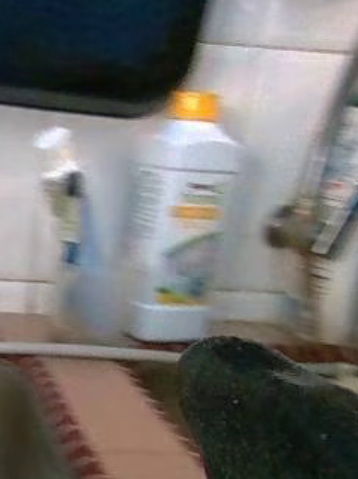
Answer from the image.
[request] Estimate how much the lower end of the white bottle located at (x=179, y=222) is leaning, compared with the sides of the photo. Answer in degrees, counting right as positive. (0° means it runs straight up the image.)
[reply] -8
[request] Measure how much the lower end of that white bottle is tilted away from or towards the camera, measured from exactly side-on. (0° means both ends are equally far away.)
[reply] away from the camera by 4 degrees
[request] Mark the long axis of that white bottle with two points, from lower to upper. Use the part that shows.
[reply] (x=162, y=343) and (x=196, y=91)
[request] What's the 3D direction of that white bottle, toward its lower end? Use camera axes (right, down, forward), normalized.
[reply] (-0.11, 0.99, 0.09)
